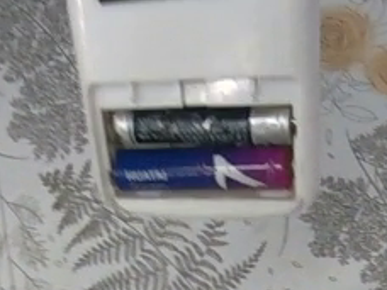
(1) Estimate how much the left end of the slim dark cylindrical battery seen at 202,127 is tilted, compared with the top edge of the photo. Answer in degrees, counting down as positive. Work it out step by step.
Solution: Ends: left 112,131; right 292,123
Result: 2
